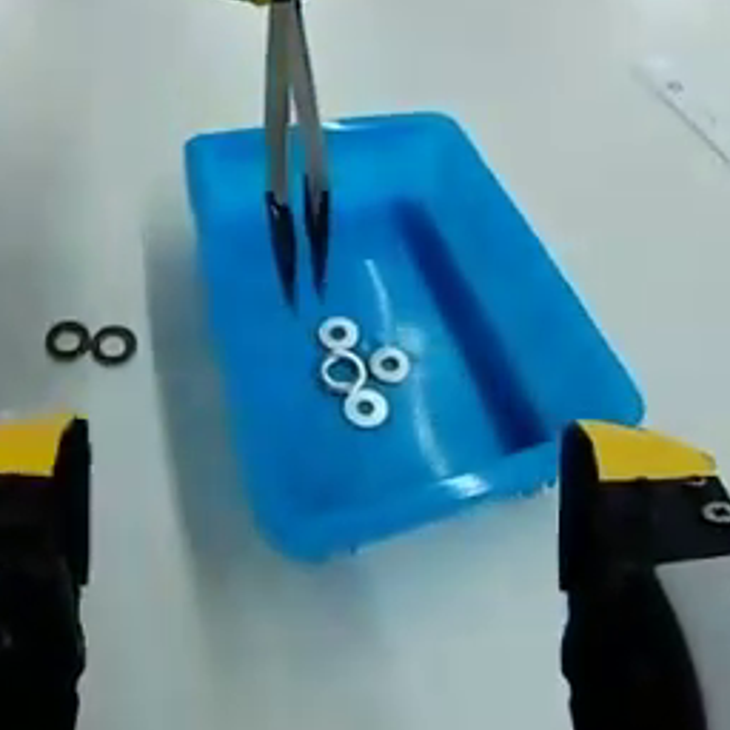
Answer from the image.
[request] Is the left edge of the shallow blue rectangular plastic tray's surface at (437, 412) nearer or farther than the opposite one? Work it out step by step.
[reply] Normal (right, down, forward): x=0.11, y=-0.51, z=-0.85
Result: Nearer.
